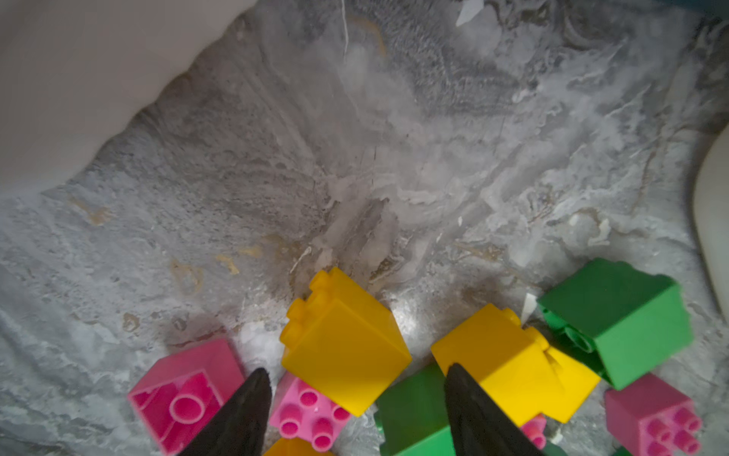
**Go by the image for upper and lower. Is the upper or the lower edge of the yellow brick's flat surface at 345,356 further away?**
The lower edge

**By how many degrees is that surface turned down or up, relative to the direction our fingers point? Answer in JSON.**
{"direction": "up", "degrees": 13}

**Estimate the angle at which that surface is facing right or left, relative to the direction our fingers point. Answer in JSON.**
{"direction": "right", "degrees": 5}

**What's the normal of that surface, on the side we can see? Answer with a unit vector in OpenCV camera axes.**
(0.12, 0.20, -0.97)

